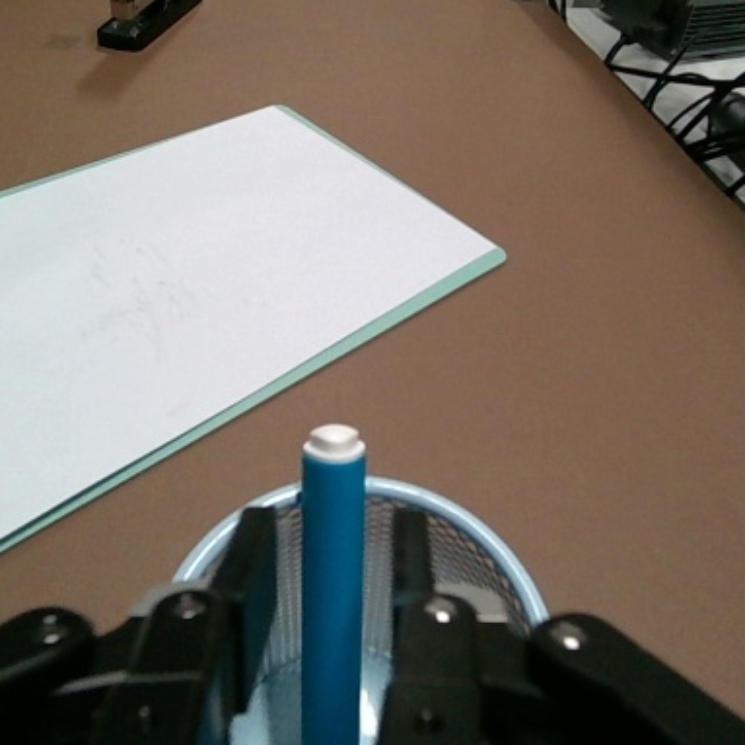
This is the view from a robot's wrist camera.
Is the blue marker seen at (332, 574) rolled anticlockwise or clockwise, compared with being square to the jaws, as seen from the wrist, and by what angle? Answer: Clockwise by 2 degrees.
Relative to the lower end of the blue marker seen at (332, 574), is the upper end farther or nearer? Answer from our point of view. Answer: Nearer.
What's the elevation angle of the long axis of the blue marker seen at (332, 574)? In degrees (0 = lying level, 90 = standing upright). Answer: 53 degrees.
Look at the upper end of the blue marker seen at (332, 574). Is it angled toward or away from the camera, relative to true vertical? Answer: Away.
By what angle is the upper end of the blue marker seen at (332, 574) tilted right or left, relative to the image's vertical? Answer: Right by 1 degree.
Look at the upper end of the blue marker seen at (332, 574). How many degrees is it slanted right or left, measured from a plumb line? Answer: Left by 6 degrees.
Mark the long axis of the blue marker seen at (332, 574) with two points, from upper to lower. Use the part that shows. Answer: (334, 424) and (330, 744)
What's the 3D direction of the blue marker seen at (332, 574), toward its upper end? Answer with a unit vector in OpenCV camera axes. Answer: (0.01, -0.98, -0.17)
